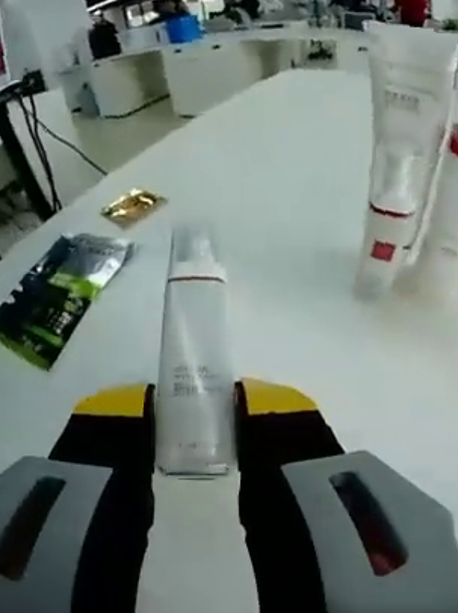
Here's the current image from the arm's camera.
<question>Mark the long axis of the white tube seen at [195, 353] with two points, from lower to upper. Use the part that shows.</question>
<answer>[197, 475] and [193, 229]</answer>
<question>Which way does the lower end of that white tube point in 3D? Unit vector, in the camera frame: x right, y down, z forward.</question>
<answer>[0.09, 0.81, -0.58]</answer>
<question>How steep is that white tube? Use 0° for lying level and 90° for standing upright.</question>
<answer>3 degrees.</answer>
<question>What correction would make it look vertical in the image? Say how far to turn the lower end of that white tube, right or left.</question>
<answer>Turn it left by 1 degree.</answer>
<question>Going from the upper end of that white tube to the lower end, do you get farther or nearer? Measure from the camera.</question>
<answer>Nearer.</answer>
